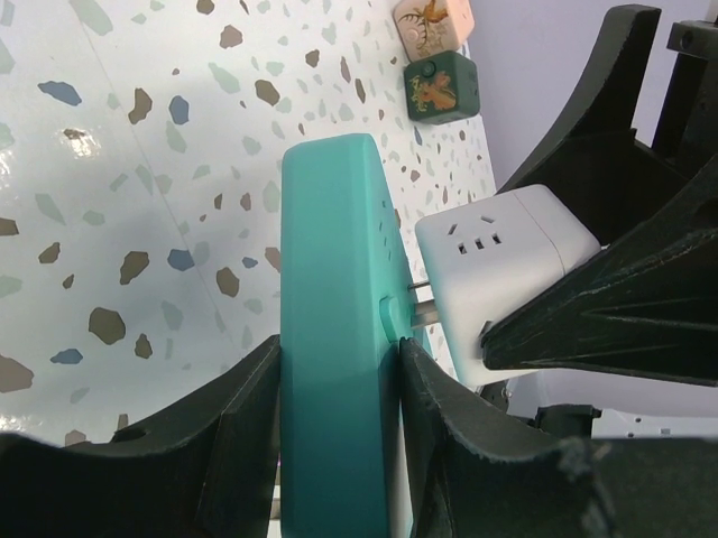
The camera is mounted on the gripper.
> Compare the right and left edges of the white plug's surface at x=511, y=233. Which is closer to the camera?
Right.
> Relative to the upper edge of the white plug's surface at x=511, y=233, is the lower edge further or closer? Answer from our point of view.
Closer.
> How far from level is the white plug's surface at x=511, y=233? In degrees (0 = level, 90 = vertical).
85 deg.
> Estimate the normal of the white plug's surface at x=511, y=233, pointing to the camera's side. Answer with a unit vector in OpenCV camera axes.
(-0.35, -0.74, -0.57)
